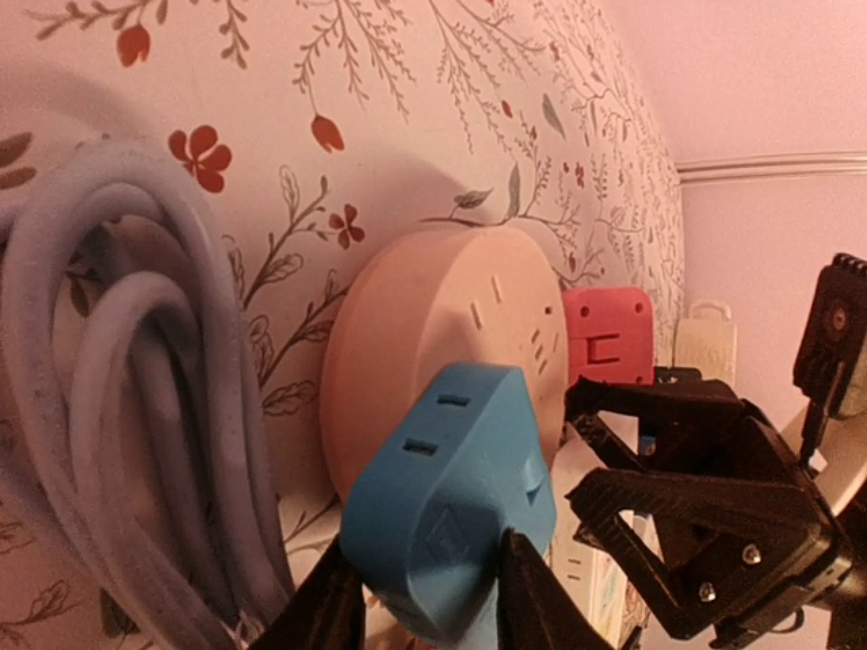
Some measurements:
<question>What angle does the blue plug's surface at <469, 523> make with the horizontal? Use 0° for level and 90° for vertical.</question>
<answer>2°</answer>
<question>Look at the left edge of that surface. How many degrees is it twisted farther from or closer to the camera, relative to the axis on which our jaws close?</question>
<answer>closer by 54°</answer>
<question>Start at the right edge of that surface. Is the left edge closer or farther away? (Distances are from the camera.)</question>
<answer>closer</answer>
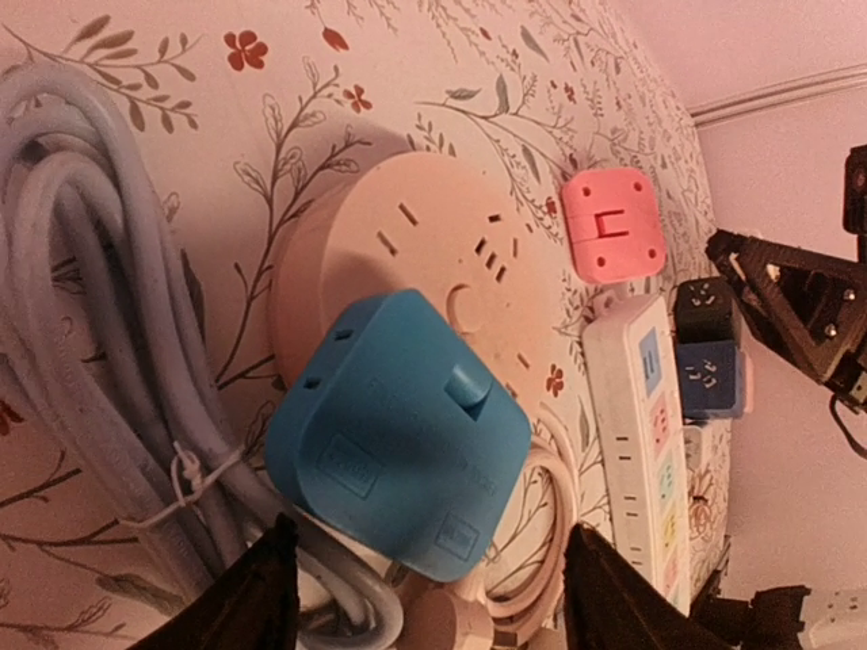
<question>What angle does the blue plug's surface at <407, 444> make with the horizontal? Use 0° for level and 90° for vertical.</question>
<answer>4°</answer>
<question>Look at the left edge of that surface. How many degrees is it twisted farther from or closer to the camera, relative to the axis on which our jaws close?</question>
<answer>closer by 40°</answer>
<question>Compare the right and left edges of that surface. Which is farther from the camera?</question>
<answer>right</answer>
